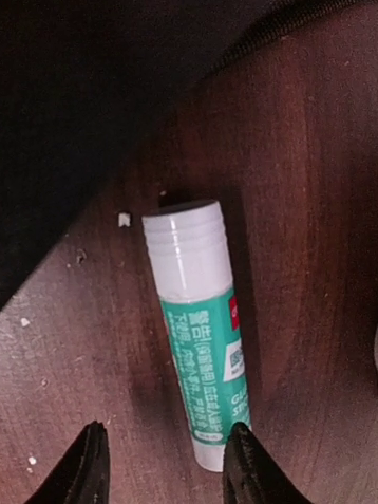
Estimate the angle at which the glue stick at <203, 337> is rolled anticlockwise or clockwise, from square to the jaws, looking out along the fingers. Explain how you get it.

Ends: upper <181, 203>; lower <222, 472>
Axis, lower to upper (right, down, forward): (-0.16, -0.95, -0.26)
Fingers: (-0.07, -0.41, 0.91)
Result: anticlockwise by 9 degrees

